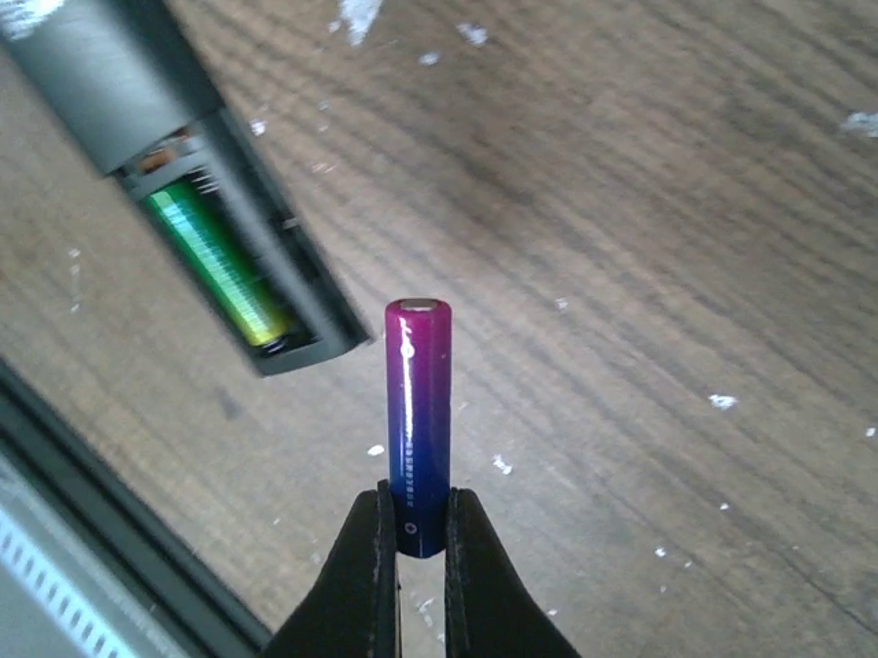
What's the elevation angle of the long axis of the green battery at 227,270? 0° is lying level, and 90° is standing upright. 24 degrees
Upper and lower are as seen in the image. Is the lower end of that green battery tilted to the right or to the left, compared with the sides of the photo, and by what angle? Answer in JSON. {"direction": "right", "degrees": 36}
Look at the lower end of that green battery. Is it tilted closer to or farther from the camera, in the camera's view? farther
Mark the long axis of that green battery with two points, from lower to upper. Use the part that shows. 283,347 and 165,186
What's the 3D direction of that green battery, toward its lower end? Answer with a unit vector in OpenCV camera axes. (0.44, 0.79, 0.43)
